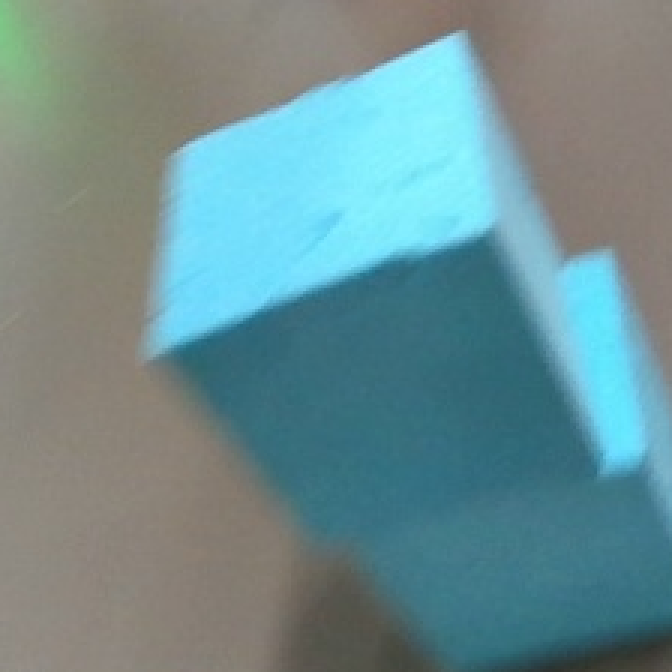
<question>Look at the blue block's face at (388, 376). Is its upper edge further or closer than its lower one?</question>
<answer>Closer.</answer>
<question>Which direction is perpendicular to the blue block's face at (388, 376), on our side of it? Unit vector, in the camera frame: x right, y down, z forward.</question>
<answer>x=-0.01, y=0.71, z=-0.70</answer>
